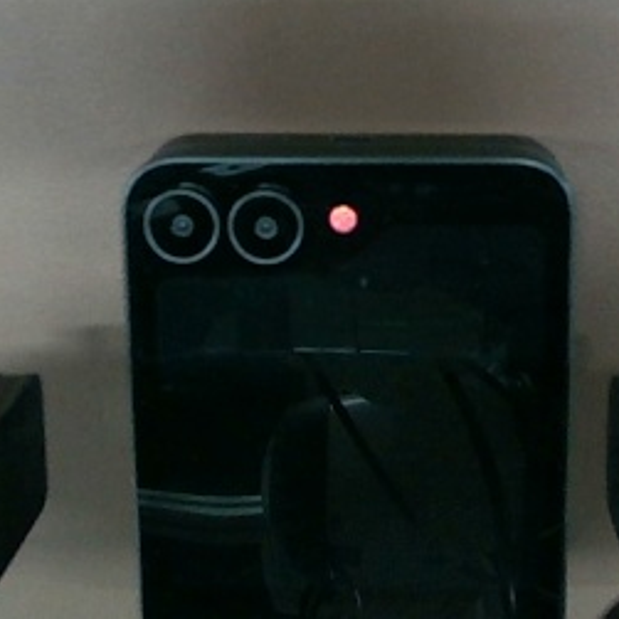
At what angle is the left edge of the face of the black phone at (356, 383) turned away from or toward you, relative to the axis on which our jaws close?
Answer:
away by 1°
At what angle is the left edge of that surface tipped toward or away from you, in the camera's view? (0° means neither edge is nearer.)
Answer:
away by 3°
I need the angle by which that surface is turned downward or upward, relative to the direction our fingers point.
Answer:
down by 1°
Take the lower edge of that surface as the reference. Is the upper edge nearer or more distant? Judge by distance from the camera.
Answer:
nearer
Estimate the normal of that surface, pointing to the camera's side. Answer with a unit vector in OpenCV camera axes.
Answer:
x=-0.09, y=0.37, z=-0.92
